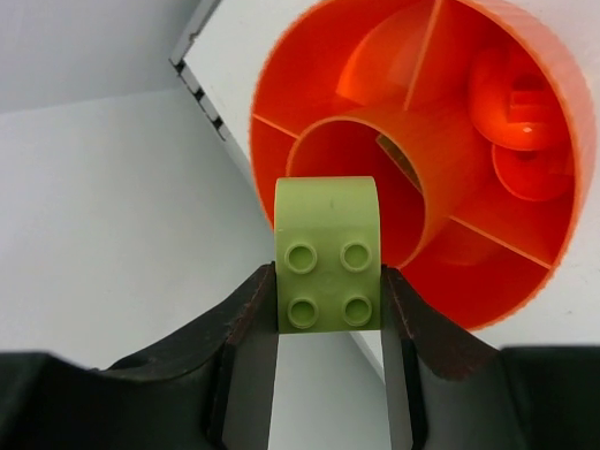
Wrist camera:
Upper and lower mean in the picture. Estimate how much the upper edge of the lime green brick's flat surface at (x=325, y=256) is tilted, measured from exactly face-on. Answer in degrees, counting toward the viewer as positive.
4
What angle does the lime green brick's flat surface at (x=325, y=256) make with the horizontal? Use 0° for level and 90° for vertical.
43 degrees
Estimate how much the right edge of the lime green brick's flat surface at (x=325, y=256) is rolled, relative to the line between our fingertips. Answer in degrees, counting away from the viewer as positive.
4
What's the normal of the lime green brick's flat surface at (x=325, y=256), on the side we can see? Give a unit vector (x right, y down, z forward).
[-0.04, 0.01, -1.00]
